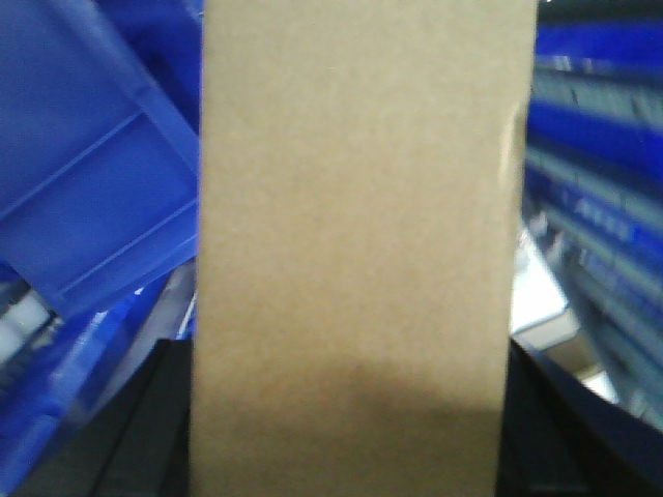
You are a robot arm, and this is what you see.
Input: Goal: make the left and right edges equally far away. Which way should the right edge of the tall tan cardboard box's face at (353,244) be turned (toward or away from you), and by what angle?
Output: turn it 1 deg away from me
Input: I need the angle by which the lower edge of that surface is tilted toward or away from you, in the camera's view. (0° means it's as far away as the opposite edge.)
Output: 7 deg away
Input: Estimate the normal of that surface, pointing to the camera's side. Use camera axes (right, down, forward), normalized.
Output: (-0.07, 0.12, -0.99)
